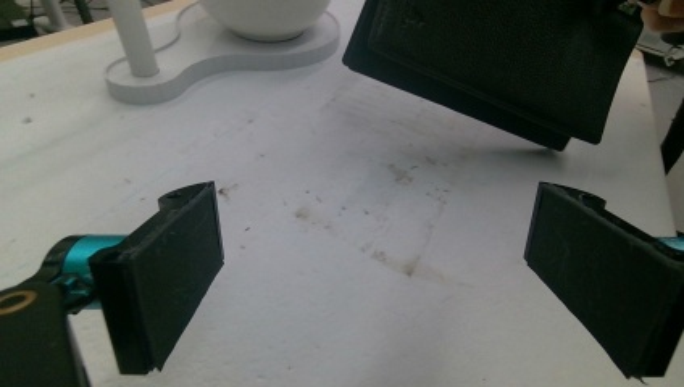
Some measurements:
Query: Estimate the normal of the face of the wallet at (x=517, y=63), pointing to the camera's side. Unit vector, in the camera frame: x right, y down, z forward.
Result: x=0.16, y=0.26, z=-0.95
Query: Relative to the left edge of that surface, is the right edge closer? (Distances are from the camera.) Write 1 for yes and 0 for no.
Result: 0
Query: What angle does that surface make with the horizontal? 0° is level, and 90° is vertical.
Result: 59 degrees.
